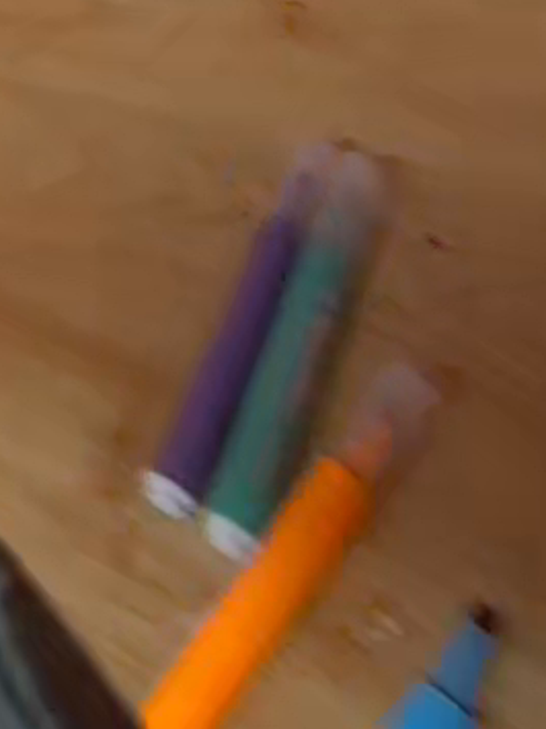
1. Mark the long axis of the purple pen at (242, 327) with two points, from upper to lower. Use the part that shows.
(319, 147) and (163, 512)
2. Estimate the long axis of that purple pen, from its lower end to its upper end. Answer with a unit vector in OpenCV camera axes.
(0.39, -0.81, 0.43)
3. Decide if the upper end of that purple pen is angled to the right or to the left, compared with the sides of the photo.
Right.
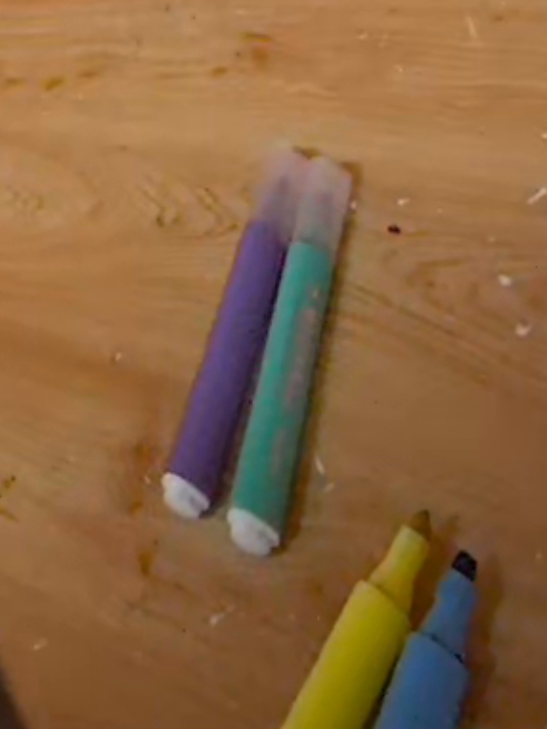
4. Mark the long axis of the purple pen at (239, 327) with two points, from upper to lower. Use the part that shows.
(290, 149) and (185, 518)
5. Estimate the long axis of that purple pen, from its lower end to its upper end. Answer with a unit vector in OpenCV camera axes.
(0.30, -0.82, 0.48)
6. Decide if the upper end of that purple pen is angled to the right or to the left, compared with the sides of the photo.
Right.
